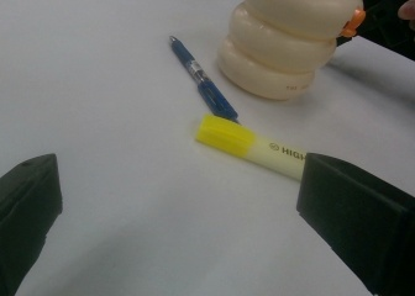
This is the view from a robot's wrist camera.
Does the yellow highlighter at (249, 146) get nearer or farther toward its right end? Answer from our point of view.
Farther.
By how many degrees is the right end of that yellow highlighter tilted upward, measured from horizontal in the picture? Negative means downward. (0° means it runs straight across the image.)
-22
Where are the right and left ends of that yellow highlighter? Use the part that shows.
(305, 169) and (199, 126)
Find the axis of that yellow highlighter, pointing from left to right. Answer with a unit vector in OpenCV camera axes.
x=0.92, y=0.38, z=0.09
